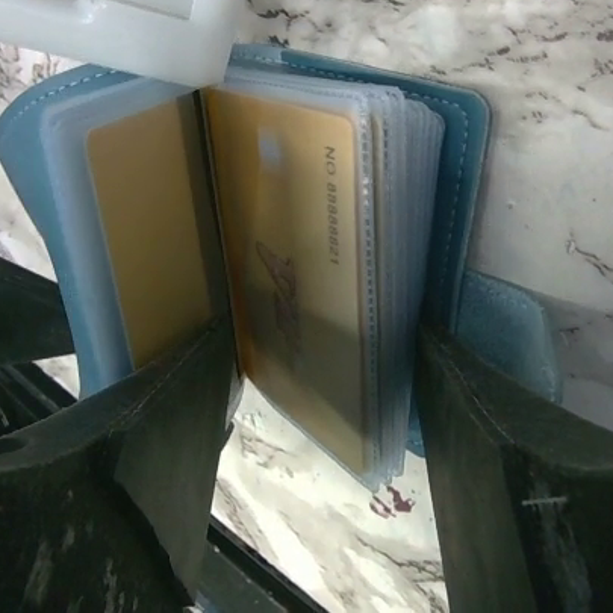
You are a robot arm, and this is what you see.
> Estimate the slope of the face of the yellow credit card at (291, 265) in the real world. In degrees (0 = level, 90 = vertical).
4°
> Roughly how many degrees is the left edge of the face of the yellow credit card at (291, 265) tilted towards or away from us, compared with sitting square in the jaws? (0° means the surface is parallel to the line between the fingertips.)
43° away
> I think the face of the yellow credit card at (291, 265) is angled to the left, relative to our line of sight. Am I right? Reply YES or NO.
YES
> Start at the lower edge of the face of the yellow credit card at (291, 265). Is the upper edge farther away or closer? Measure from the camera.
closer
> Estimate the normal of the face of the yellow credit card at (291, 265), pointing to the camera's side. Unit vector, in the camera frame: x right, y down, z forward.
(-0.72, 0.42, -0.55)
